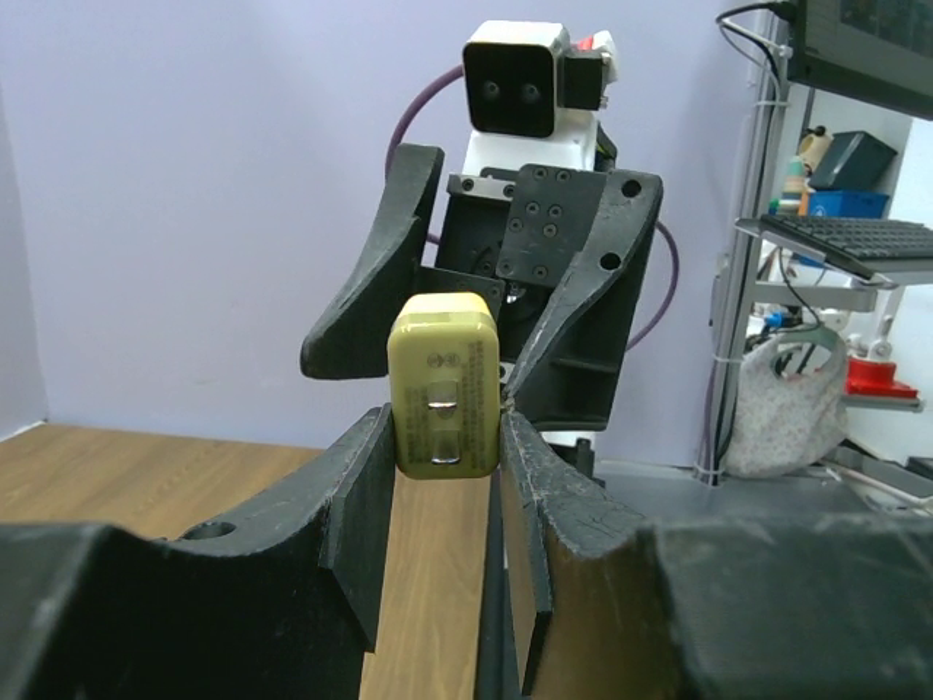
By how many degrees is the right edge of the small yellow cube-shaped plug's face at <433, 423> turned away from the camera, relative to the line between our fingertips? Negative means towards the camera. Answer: 4
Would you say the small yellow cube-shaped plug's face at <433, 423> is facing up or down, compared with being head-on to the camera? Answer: down
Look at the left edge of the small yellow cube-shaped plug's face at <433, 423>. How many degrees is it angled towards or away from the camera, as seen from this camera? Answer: 0 deg
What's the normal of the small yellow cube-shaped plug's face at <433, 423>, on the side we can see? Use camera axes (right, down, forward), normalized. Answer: (0.06, 0.32, -0.95)
